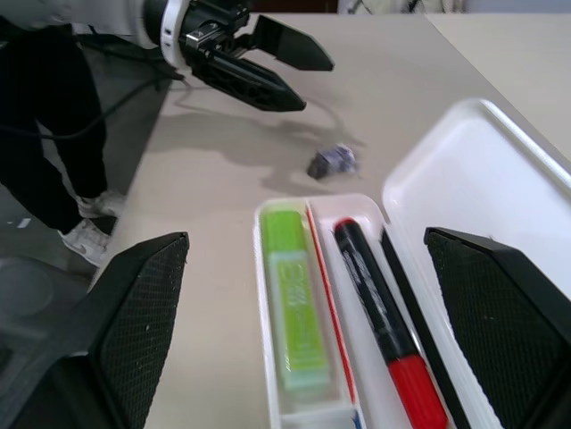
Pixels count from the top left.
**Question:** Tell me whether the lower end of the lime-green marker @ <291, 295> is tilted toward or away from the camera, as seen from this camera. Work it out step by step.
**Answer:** Ends: lower <304, 389>; upper <279, 209>
Axis, upper to lower (right, down, forward): [0.11, 0.76, -0.65]
Result: Toward.

